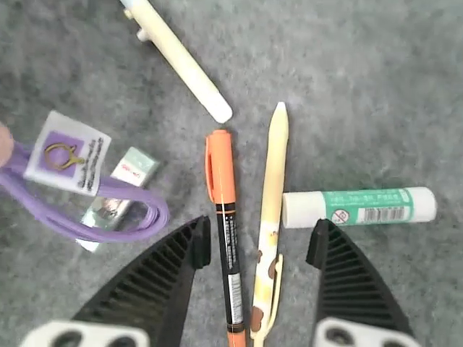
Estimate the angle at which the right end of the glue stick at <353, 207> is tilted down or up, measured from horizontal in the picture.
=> Up by 2°
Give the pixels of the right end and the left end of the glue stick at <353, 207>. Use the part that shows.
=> <437, 205> and <281, 209>
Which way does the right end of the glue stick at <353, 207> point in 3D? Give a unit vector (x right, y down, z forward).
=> x=1.00, y=-0.03, z=-0.01
